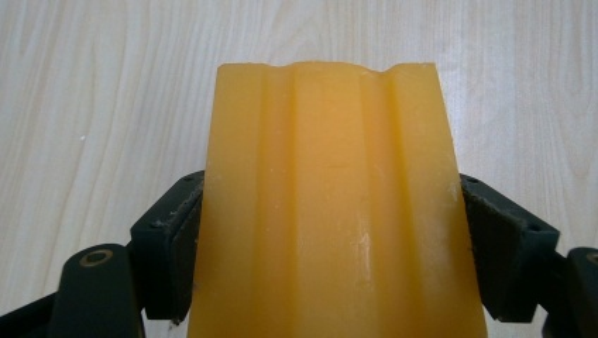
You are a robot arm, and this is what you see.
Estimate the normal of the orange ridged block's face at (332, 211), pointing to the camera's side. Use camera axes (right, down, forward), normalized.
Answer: x=-0.01, y=-0.26, z=-0.96
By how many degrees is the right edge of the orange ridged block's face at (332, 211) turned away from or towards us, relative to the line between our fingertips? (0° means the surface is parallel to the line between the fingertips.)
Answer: towards us by 1°
